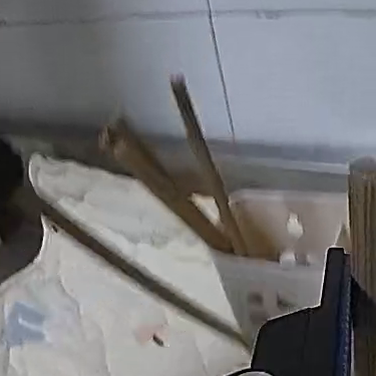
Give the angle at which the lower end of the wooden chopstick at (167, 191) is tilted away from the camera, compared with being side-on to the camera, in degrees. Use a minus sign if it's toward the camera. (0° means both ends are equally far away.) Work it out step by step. Ends: lower (229, 254); upper (107, 126)
Axis, upper to lower (right, down, forward): [0.60, 0.64, 0.48]
Result: 28
